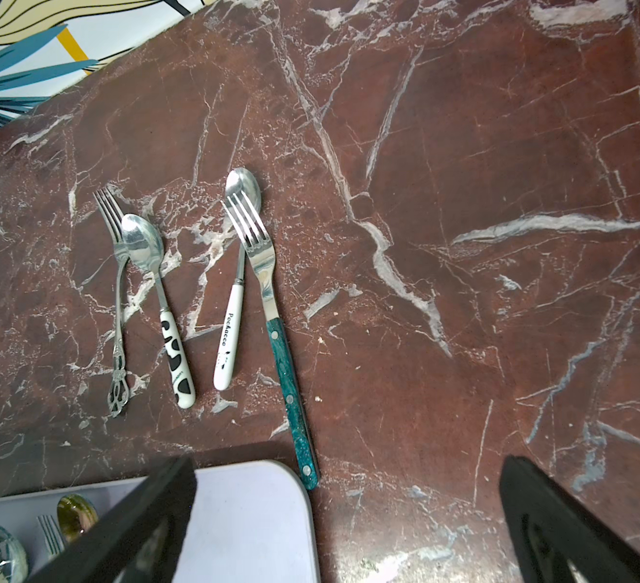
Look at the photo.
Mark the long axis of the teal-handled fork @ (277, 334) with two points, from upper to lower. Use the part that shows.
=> (245, 190) and (312, 489)
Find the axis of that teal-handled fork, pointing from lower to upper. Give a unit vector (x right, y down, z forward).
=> [-0.27, -0.91, 0.32]
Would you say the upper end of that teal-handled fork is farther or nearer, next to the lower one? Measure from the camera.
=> Farther.
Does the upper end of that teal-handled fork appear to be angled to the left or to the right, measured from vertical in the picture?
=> Left.
